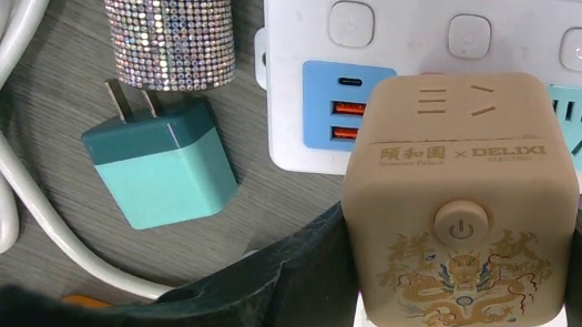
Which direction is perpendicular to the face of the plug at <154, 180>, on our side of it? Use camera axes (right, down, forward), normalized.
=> x=-0.24, y=0.44, z=-0.86
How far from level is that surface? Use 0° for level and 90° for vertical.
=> 4 degrees
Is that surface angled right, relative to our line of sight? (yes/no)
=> no
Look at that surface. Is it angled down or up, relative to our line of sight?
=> down
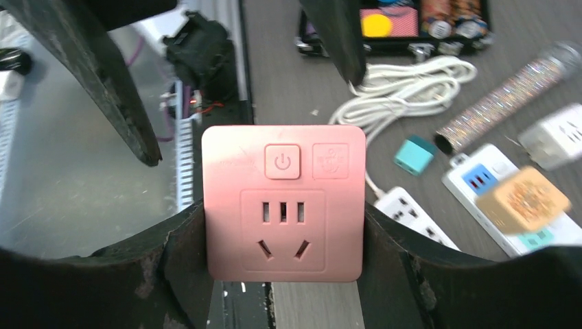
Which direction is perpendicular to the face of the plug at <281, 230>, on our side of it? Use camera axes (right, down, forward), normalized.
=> x=-0.03, y=0.08, z=-1.00
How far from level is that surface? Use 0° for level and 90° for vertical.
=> 24 degrees
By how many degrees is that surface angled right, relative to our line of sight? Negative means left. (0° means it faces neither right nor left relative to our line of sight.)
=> -4
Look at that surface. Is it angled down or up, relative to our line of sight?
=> down
